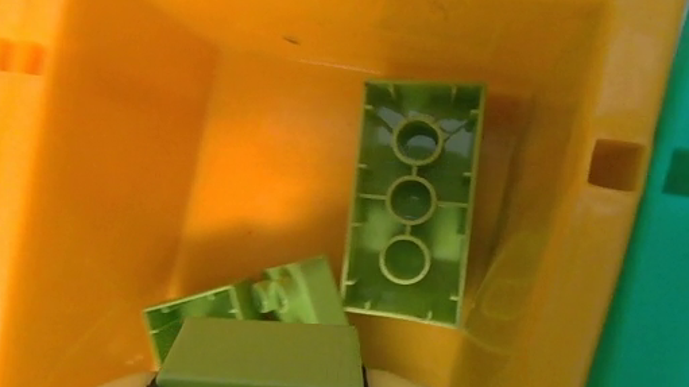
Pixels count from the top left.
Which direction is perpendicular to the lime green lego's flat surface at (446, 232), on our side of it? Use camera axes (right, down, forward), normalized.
x=-0.22, y=-0.02, z=-0.97
